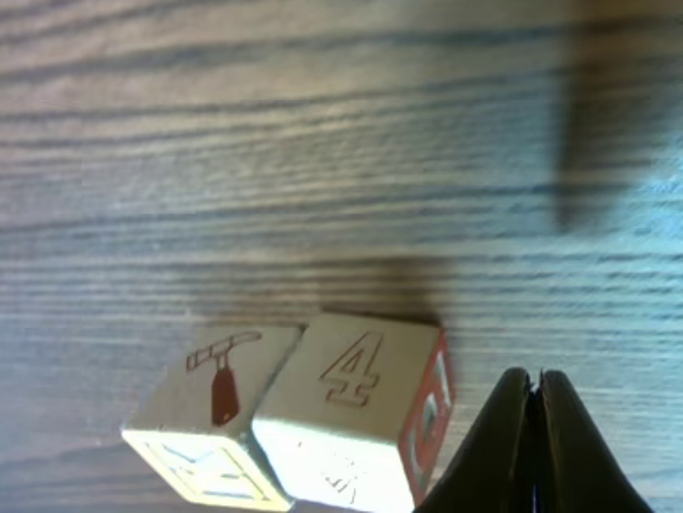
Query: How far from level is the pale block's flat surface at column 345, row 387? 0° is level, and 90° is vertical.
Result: 88 deg
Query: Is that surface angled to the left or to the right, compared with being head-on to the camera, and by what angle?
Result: 17 deg left
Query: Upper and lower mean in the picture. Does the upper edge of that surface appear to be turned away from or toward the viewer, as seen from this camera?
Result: away
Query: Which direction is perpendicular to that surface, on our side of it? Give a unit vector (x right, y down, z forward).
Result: (-0.23, -0.73, -0.65)
